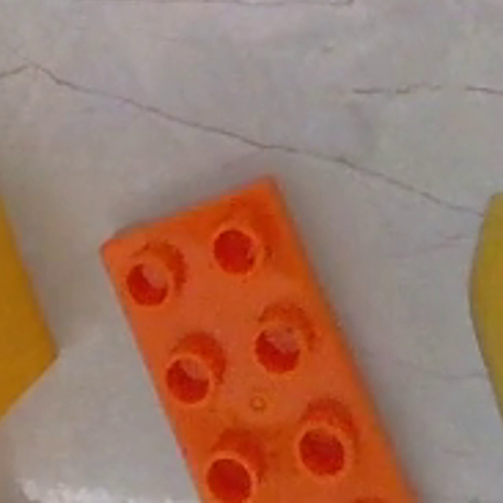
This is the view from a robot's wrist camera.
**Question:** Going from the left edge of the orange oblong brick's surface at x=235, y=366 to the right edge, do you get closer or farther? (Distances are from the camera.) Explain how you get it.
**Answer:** Normal (right, down, forward): (-0.12, 0.20, -0.97)
Result: closer

